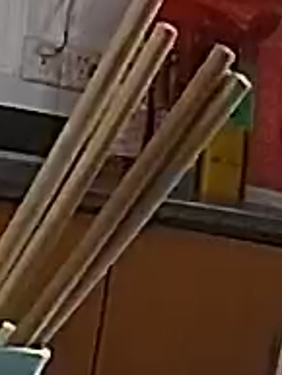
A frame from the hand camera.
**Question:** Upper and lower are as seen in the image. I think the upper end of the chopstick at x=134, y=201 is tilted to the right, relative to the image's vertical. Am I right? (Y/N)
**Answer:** Y

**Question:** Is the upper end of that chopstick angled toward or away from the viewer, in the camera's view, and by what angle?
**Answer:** 5° toward

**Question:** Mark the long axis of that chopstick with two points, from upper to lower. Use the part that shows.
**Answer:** x=241, y=60 and x=22, y=340

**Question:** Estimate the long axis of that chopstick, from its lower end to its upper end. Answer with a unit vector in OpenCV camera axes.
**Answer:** x=0.63, y=-0.77, z=-0.07

